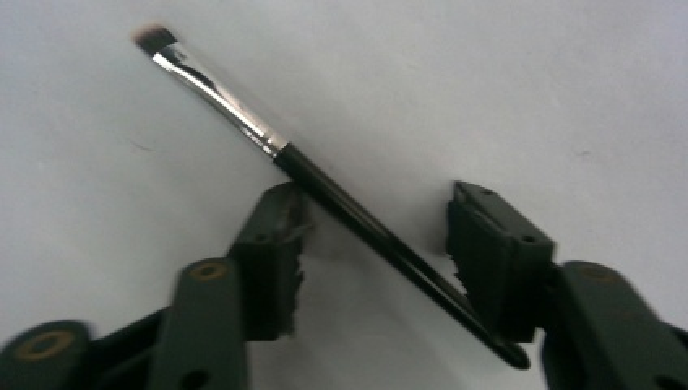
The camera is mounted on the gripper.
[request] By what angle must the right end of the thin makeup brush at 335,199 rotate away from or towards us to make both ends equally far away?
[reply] Turn it towards us by 10 degrees.
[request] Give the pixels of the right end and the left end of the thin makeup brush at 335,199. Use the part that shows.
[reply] 527,366 and 140,30
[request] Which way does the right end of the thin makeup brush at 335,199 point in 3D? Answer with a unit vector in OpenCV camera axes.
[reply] [0.75, 0.65, 0.12]
